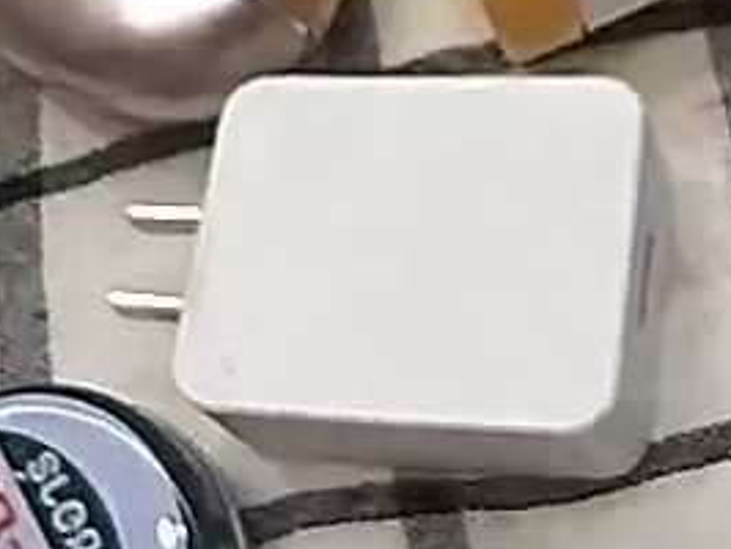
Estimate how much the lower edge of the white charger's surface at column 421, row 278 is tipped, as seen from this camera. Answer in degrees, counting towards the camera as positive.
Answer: 20
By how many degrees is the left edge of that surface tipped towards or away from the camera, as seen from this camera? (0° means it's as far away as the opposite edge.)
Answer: 16 degrees away.
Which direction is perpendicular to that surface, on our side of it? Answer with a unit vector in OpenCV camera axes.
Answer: [-0.29, -0.34, -0.90]
